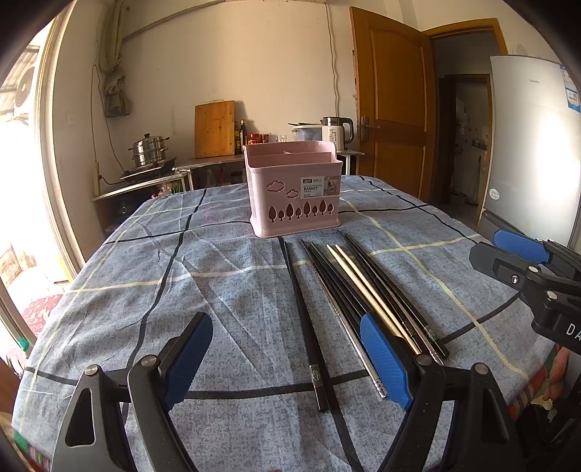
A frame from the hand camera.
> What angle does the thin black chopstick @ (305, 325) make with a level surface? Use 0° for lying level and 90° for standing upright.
1°
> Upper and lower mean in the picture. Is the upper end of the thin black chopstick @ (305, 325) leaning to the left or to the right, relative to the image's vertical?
left
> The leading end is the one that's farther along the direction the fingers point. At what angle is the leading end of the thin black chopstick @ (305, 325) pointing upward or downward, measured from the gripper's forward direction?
17° up
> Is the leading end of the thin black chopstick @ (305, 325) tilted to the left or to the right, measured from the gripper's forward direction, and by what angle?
8° left
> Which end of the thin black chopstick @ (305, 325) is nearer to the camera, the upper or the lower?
lower
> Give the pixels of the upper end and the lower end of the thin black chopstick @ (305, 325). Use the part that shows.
(283, 238) and (326, 410)
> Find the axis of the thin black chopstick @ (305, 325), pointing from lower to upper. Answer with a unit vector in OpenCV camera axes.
x=-0.14, y=-0.46, z=0.88
